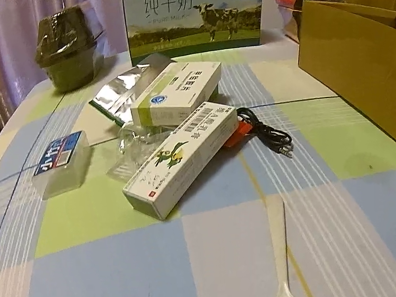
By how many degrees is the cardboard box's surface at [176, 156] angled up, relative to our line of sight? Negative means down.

49

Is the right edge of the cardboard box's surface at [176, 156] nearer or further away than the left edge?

nearer

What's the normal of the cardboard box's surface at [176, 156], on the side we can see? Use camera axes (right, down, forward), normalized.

x=-0.25, y=-0.73, z=-0.63

